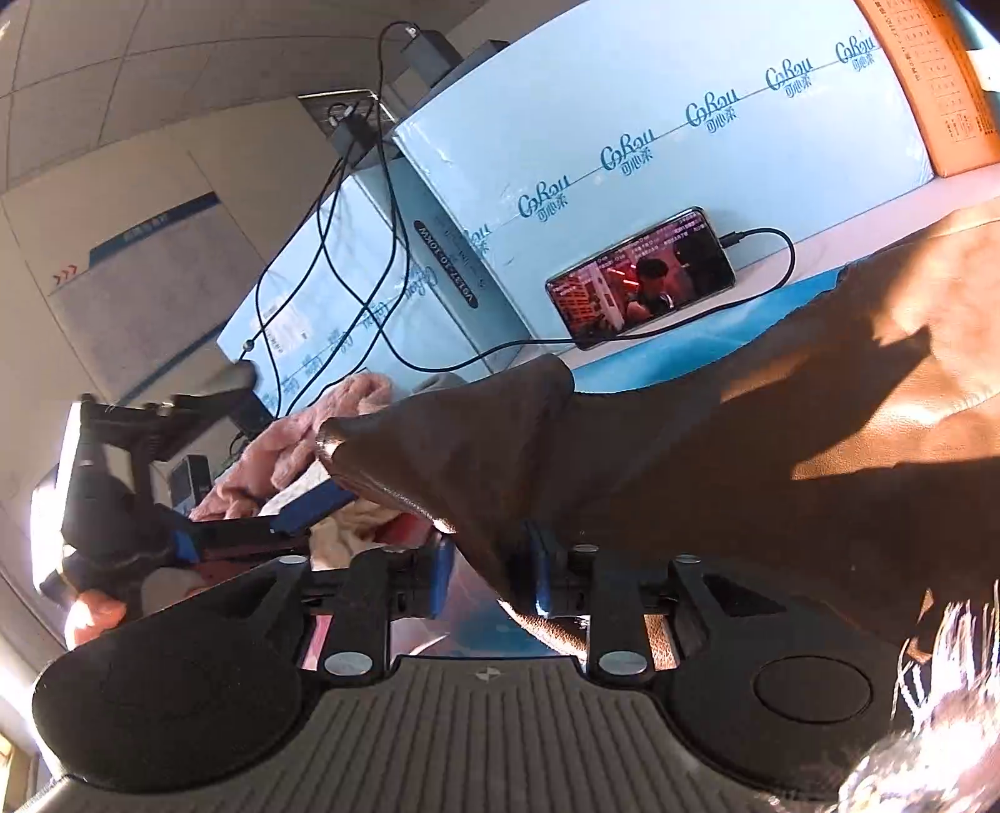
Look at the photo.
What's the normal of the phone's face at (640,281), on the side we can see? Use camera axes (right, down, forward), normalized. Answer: (-0.42, 0.37, -0.83)
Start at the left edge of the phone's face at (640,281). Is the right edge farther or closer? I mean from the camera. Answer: Closer.
